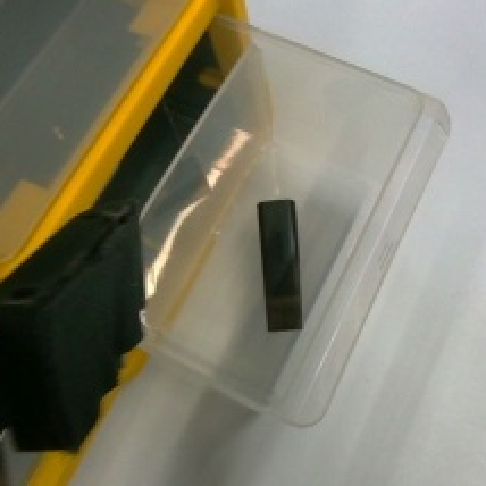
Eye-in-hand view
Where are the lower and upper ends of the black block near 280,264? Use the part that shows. 285,330 and 276,200
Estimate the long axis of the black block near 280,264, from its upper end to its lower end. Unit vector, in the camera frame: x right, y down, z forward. (0.05, 0.98, -0.17)
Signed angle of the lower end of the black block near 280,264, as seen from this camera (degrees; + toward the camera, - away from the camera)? 7
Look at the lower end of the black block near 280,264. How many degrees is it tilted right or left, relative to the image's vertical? Right by 4 degrees
